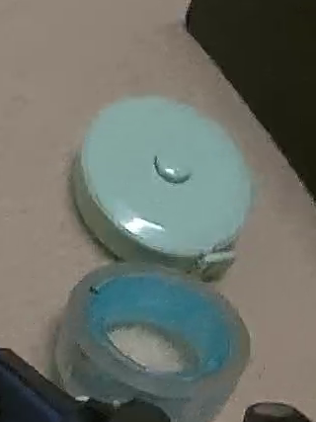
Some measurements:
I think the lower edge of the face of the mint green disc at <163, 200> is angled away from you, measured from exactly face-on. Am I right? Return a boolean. False
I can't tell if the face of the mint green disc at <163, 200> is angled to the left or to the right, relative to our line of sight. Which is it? To the right.
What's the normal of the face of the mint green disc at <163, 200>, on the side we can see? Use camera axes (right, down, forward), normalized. x=0.32, y=-0.49, z=-0.81
